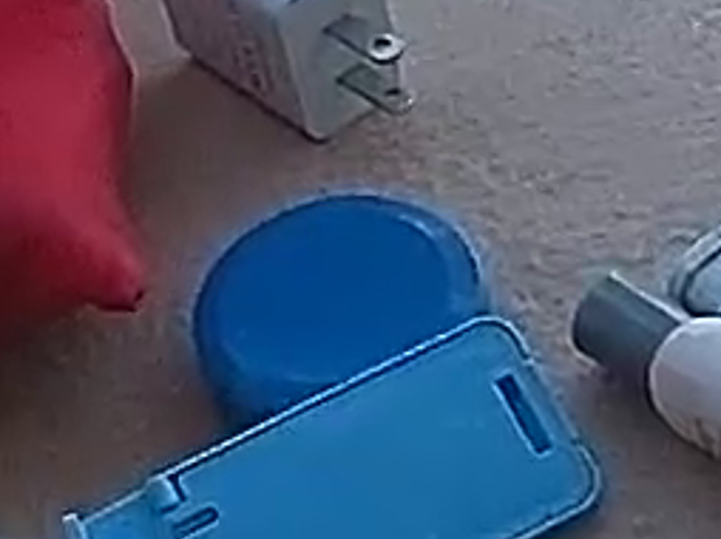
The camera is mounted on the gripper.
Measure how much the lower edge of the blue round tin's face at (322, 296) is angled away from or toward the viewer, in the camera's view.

Toward the viewer by 43 deg

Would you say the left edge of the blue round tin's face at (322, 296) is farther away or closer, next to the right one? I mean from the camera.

Farther away

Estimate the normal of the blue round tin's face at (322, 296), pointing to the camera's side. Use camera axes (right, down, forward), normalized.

[-0.19, -0.68, -0.71]

